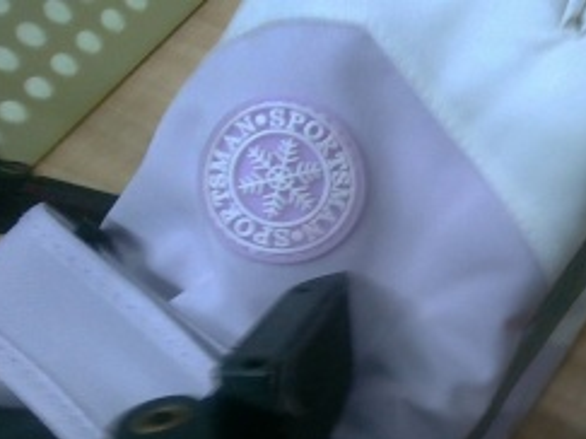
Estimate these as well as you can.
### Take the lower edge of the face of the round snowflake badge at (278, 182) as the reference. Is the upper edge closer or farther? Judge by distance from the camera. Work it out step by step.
Normal (right, down, forward): [-0.35, -0.13, -0.93]
Result: Farther.

